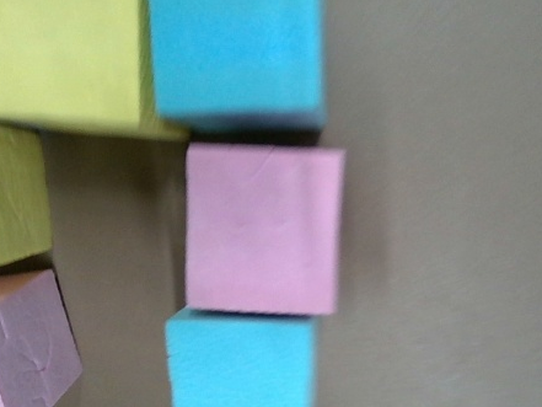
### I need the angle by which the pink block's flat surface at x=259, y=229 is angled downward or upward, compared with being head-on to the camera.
downward by 4 degrees

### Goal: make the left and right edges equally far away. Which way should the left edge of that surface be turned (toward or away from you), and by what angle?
turn it toward me by 11 degrees

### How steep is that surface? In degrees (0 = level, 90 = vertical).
2 degrees

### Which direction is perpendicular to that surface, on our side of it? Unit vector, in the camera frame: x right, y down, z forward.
x=-0.16, y=0.02, z=-0.99

